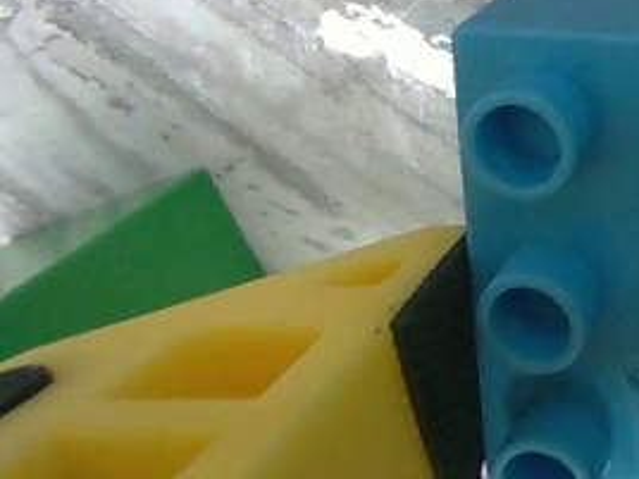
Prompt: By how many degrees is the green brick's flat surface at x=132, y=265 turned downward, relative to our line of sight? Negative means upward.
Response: -14

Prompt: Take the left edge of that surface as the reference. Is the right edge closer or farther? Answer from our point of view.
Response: Farther

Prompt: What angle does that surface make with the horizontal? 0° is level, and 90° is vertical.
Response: 88 degrees

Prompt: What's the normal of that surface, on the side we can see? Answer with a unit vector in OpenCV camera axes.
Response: x=0.73, y=-0.21, z=-0.65

